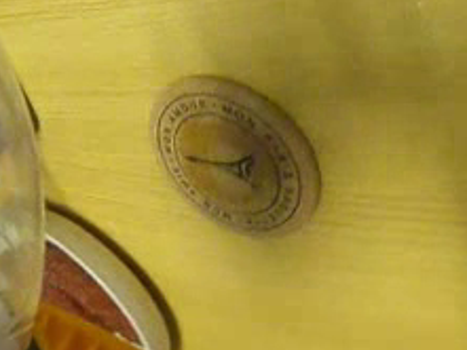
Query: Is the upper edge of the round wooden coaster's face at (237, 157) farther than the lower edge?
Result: nope
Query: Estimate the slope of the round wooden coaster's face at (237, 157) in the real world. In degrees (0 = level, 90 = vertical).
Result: 2°
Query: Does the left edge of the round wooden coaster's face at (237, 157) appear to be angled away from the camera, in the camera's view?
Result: yep
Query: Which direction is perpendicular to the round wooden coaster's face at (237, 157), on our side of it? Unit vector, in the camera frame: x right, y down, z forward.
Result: (-0.66, 0.54, -0.52)
